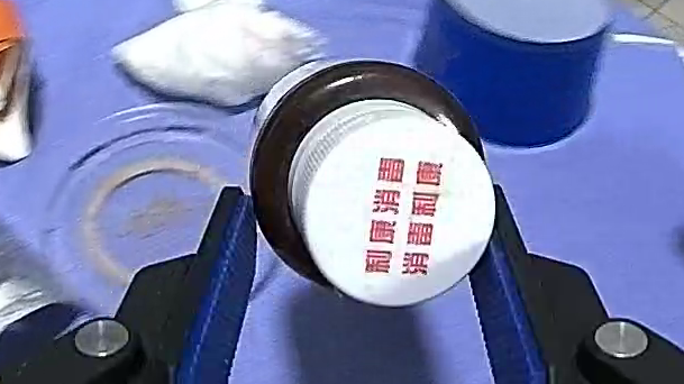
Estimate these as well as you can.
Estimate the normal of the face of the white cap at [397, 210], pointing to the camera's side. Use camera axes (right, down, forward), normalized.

(0.10, 0.14, -0.99)

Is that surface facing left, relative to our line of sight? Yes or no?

no

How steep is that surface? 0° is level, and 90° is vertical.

44 degrees

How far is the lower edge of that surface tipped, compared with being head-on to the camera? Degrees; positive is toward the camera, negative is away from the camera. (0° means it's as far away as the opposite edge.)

-9

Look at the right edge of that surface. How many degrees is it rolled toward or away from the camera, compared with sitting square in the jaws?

away by 6 degrees

